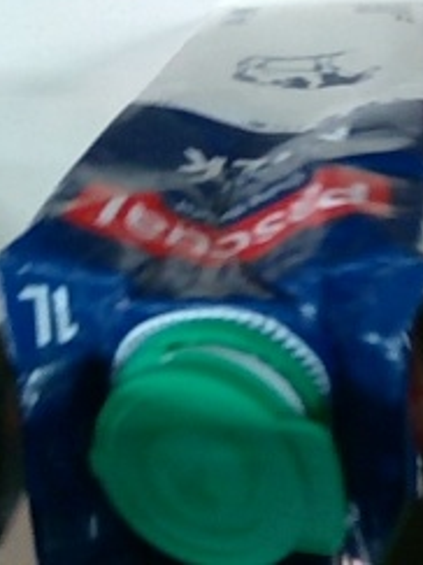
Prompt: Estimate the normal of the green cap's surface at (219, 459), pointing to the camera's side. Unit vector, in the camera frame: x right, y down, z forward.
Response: [-0.25, 0.44, -0.86]

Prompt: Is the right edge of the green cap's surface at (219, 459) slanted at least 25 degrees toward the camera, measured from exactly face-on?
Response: No

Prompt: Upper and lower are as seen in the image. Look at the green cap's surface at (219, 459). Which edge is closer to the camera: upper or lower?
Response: Upper

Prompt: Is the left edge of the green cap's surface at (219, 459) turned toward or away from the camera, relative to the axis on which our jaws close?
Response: Away

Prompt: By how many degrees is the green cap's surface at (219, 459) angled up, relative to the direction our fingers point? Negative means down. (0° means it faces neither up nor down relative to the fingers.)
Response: -3

